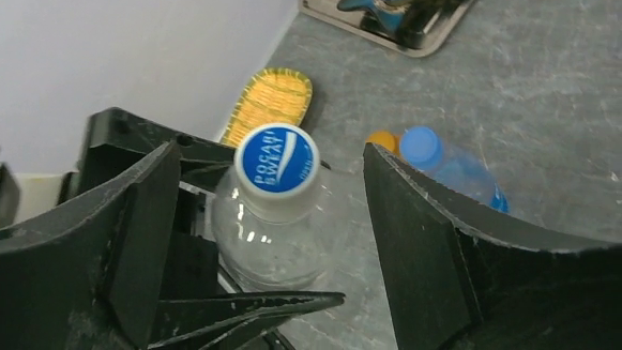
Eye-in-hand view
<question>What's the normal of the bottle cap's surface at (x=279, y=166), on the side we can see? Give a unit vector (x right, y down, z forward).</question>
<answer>[0.05, -0.32, -0.95]</answer>
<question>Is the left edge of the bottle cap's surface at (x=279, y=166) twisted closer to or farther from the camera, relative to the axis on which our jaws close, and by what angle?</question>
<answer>Farther from the camera by 1°.</answer>
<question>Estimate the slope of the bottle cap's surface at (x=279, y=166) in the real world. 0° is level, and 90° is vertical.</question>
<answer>35°.</answer>
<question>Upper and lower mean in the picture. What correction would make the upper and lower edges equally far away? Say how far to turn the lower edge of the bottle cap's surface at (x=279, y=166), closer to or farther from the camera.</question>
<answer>Turn it farther from the camera by 20°.</answer>
